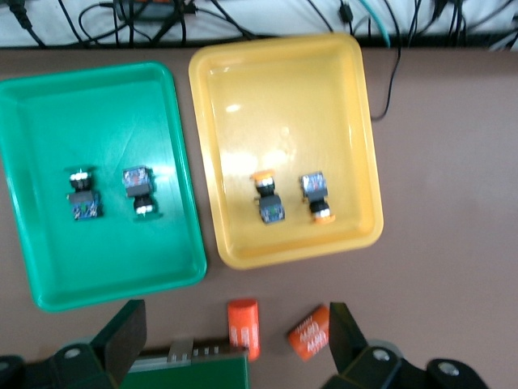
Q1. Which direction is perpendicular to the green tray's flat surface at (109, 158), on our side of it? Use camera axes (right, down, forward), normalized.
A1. x=0.10, y=0.03, z=-0.99

